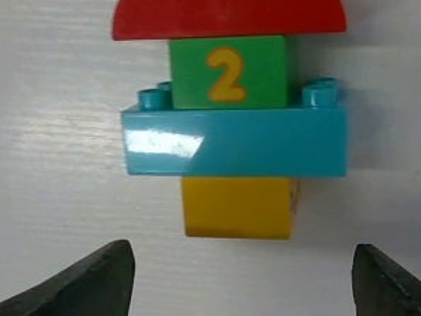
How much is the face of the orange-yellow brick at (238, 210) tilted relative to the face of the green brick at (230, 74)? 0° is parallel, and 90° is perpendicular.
2 degrees.
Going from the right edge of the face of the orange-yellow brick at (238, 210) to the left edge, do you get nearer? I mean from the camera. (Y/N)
N
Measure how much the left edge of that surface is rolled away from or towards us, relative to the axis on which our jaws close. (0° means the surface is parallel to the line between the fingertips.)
Away from us by 7 degrees.
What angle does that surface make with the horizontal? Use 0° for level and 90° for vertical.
2 degrees.
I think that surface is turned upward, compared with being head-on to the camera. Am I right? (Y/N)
N
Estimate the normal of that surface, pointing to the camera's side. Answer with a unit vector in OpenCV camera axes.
[-0.22, 0.27, -0.94]
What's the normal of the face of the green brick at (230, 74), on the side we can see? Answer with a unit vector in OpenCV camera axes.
[-0.26, 0.28, -0.92]
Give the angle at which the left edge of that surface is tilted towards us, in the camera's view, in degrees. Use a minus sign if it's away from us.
-14
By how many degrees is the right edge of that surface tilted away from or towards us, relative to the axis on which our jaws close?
Towards us by 10 degrees.
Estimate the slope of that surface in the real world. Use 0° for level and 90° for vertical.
1 degree.
